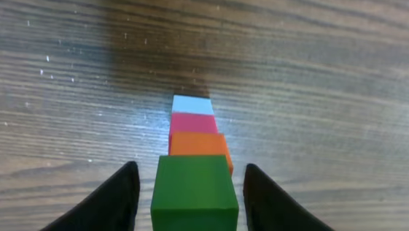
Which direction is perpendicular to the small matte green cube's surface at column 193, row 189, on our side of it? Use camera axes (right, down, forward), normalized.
[0.05, -0.89, -0.46]
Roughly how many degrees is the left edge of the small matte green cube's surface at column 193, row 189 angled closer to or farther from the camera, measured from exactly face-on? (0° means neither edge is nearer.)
closer by 3°
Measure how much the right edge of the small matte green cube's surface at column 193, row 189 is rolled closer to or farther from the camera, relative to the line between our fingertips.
farther by 4°
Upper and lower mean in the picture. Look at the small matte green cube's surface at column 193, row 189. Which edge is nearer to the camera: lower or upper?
lower
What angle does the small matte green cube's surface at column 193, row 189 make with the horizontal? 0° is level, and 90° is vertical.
86°
